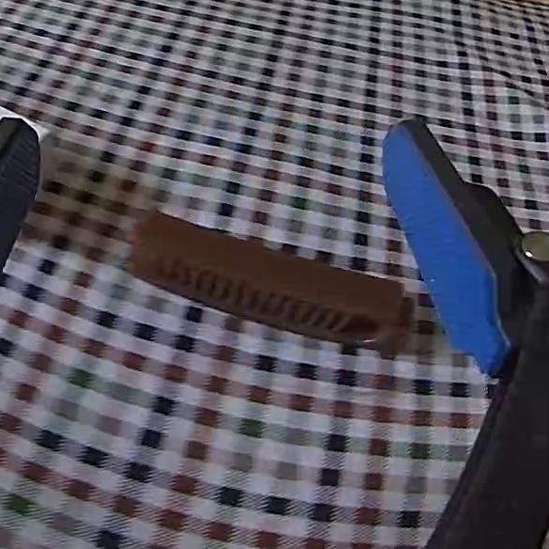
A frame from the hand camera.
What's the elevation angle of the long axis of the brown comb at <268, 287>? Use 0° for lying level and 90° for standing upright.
1 deg

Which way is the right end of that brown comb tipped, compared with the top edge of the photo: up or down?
down

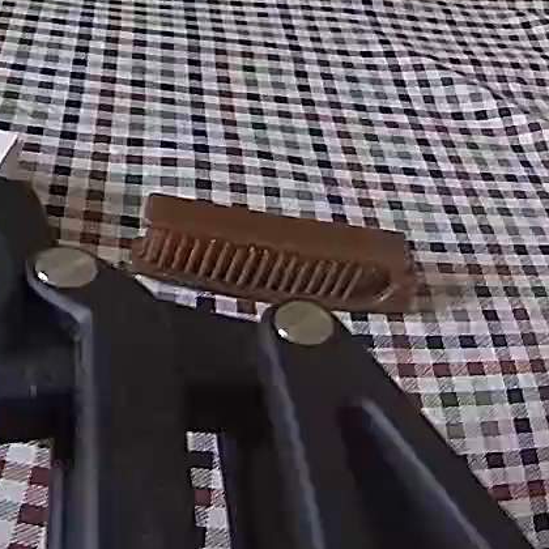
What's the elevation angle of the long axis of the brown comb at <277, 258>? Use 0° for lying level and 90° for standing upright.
1 deg

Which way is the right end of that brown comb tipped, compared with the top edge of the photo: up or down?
down

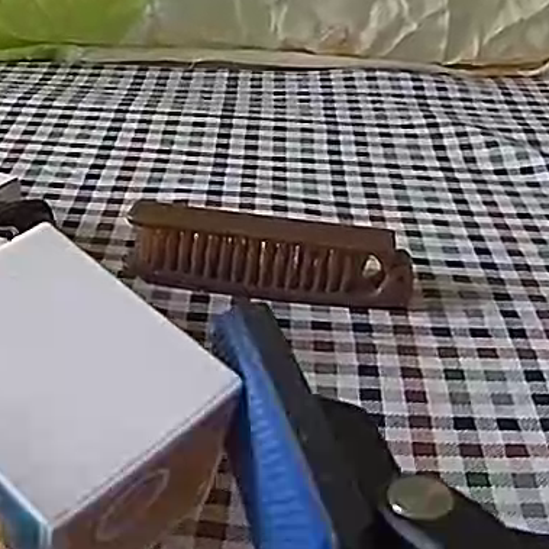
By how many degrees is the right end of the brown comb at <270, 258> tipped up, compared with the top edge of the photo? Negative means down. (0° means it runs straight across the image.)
-7

